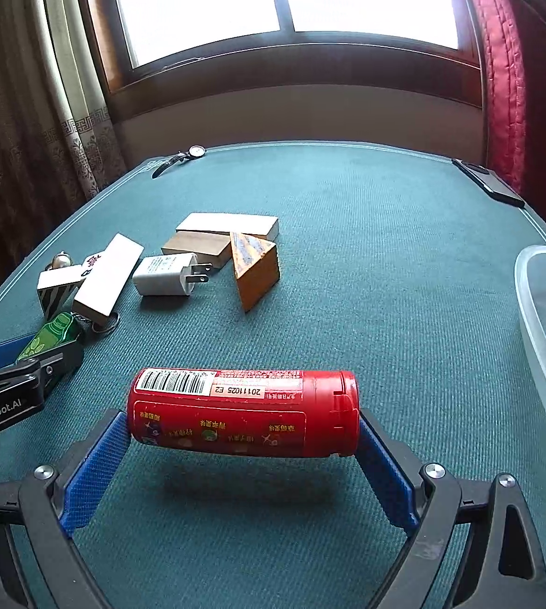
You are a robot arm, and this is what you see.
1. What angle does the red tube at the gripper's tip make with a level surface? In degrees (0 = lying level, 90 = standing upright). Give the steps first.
Ends: right column 359, row 418; left column 127, row 402
Axis, left to right (right, down, forward): (1.00, 0.01, -0.07)
Up: (-0.09, -0.70, -0.71)
Result: 3 degrees
